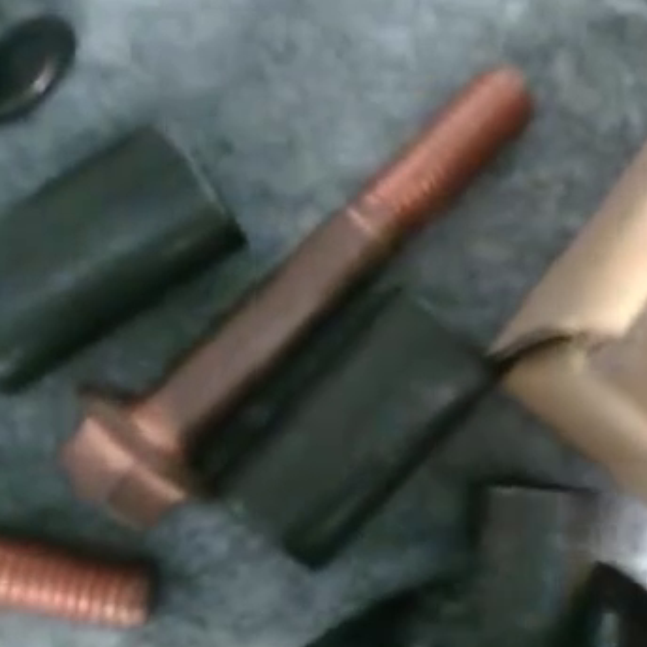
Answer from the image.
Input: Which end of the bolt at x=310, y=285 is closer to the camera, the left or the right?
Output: Left.
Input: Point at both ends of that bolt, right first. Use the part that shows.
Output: x=524, y=80 and x=86, y=498
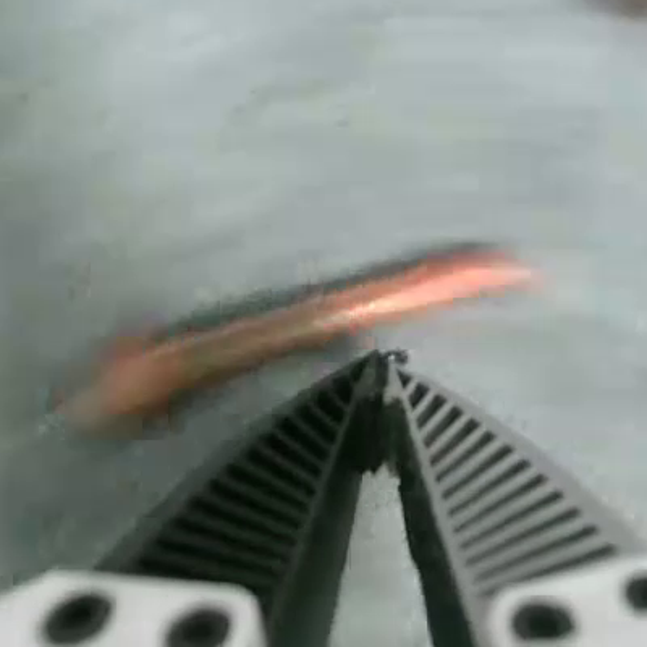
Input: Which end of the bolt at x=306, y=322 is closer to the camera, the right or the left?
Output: Right.
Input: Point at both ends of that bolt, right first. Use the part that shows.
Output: x=524, y=253 and x=59, y=400
